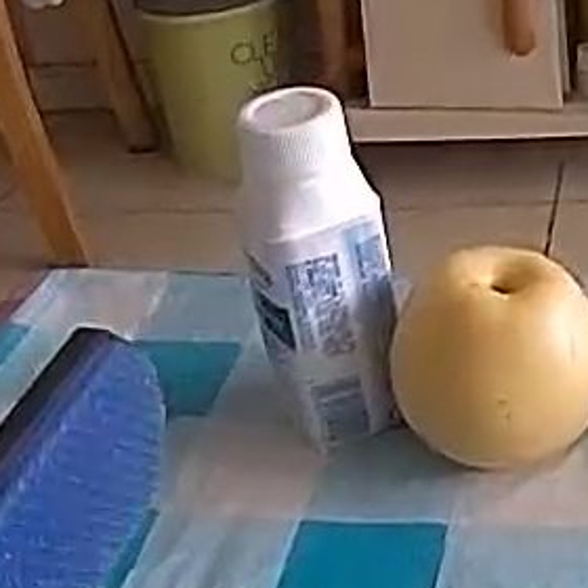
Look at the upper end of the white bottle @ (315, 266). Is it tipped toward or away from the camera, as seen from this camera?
Toward the camera.
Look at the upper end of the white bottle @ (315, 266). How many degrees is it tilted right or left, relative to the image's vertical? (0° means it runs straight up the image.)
10° left.
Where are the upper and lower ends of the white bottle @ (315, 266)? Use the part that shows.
(285, 87) and (350, 443)
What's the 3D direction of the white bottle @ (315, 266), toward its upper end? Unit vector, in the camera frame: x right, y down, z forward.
[-0.16, -0.89, -0.42]
